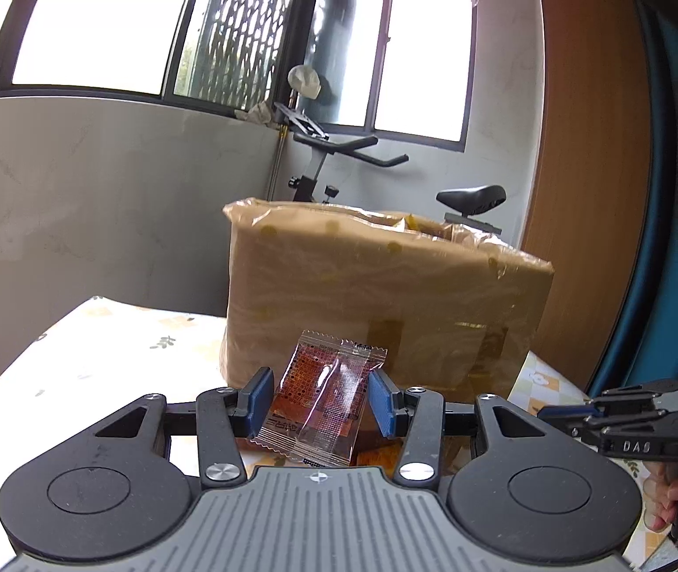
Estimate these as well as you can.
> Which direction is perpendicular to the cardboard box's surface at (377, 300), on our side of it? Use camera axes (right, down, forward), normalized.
(0.16, 0.34, -0.93)
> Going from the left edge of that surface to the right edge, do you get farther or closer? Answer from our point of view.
Farther
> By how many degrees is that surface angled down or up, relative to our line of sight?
23 degrees down
